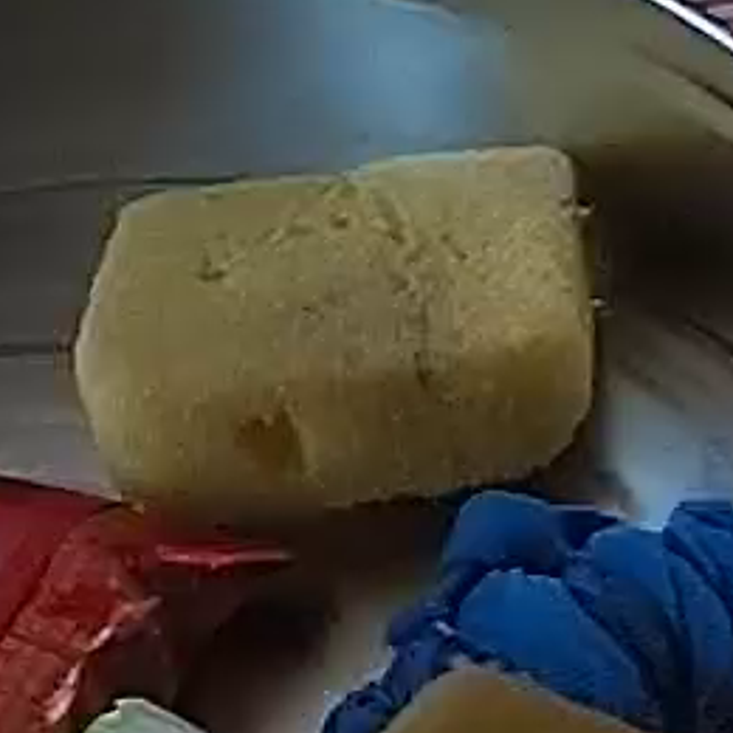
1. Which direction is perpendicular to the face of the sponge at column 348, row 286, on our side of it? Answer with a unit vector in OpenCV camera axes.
x=-0.18, y=-0.55, z=-0.82
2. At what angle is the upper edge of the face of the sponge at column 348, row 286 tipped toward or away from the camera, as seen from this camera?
37 degrees away
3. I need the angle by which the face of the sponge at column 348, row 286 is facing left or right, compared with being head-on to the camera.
13 degrees left
